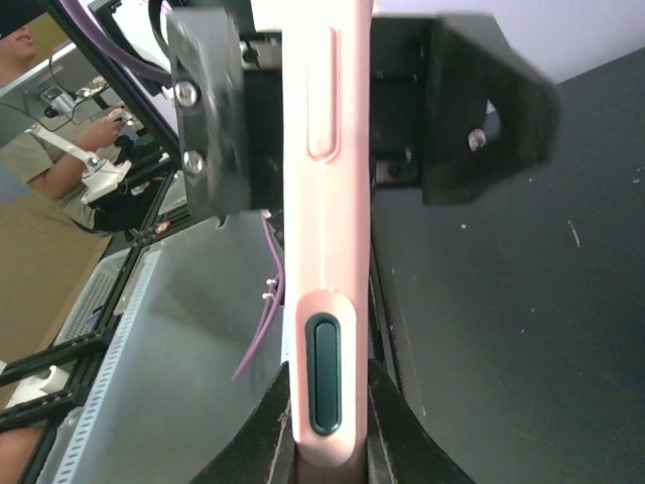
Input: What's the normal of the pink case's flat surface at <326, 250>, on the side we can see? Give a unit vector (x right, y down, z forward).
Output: (-0.04, 0.09, -1.00)
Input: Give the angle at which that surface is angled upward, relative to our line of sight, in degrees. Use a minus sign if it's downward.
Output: -6
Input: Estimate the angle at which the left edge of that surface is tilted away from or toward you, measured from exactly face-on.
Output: away by 2 deg
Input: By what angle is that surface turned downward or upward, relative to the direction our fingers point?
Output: up by 21 deg
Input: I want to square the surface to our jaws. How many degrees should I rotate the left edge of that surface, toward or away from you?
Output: turn it toward me by 1 deg
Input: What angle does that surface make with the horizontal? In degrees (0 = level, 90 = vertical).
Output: 56 deg
